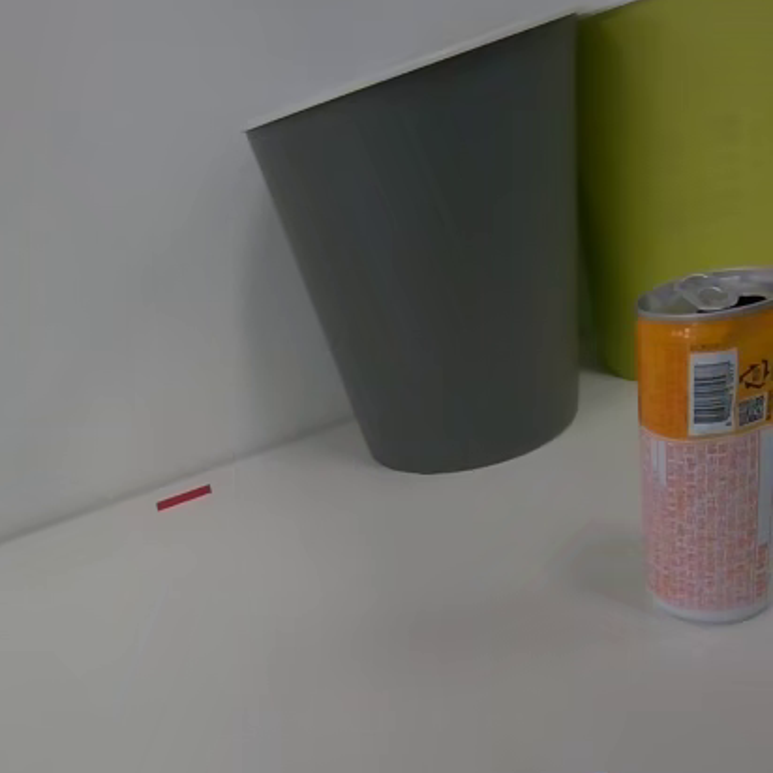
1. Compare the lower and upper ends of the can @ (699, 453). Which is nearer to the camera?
The upper end
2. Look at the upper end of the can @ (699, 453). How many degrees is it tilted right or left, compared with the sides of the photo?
Left by 1 degree
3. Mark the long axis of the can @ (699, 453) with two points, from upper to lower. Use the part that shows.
(695, 274) and (702, 621)
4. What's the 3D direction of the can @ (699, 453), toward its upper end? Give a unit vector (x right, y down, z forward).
x=-0.24, y=-0.93, z=-0.29
